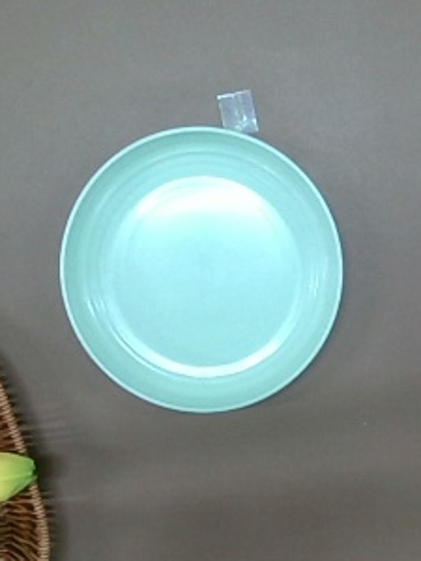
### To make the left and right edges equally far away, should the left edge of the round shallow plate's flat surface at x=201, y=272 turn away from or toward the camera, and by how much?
Turn it 5 degrees toward the camera

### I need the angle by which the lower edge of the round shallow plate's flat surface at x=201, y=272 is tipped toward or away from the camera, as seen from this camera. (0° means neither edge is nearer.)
2 degrees away

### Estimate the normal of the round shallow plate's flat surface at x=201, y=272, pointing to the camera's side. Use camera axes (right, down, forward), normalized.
[-0.07, 0.04, -1.00]

